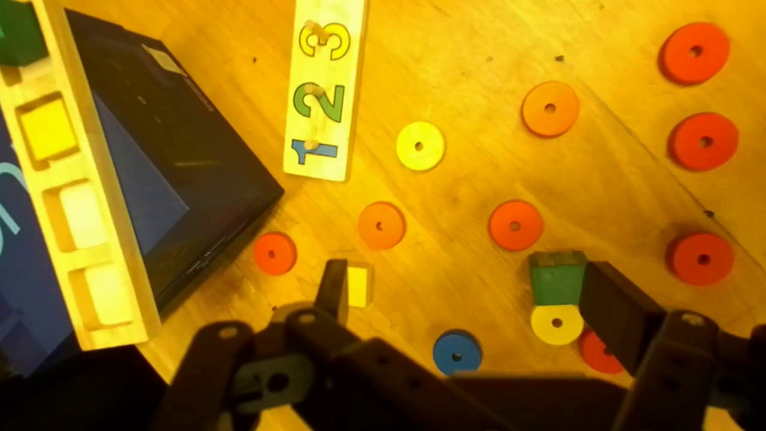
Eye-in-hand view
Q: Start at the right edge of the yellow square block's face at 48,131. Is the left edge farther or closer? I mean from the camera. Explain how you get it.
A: Normal (right, down, forward): [-0.27, 0.13, -0.95]
Result: Farther.
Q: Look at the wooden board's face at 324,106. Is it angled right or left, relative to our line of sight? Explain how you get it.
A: Normal (right, down, forward): [-0.25, 0.15, -0.96]
Result: Left.
